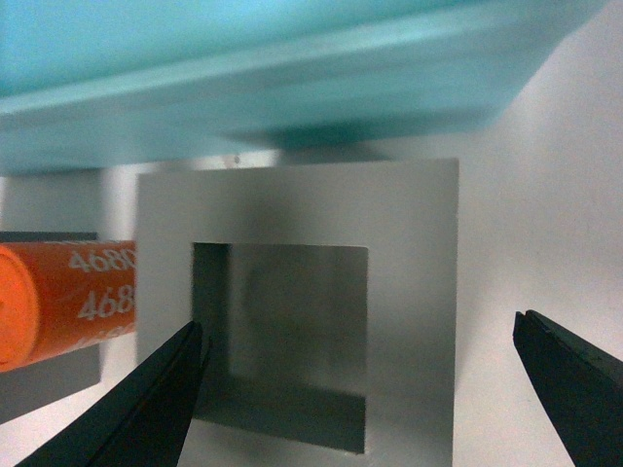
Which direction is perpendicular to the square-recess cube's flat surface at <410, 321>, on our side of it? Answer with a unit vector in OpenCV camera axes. (-0.32, -0.06, -0.95)
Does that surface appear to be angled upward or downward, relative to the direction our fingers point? up
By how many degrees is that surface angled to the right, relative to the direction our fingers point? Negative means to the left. -22
